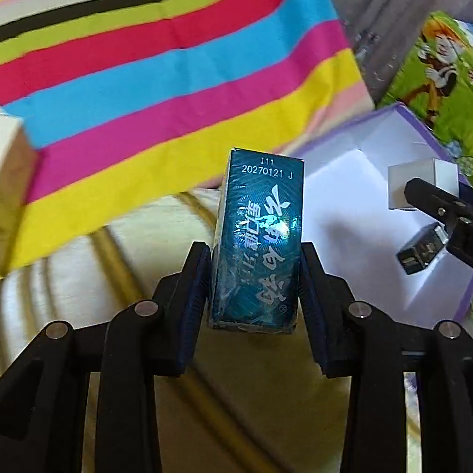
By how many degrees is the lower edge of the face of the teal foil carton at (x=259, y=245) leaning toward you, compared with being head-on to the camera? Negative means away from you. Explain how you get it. Normal (right, down, forward): (0.09, -0.16, -0.98)
Result: 8
